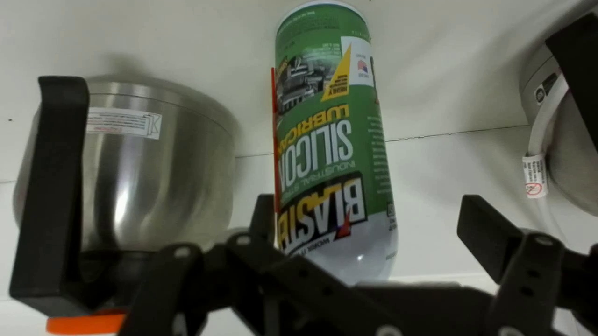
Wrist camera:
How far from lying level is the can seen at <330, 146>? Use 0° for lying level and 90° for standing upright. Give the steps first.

Ends: lower <346, 284>; upper <314, 1>
Axis, upper to lower (right, down, forward): [0.07, 0.93, -0.36]
Up: [0.04, 0.93, -0.38]
Result: 88°

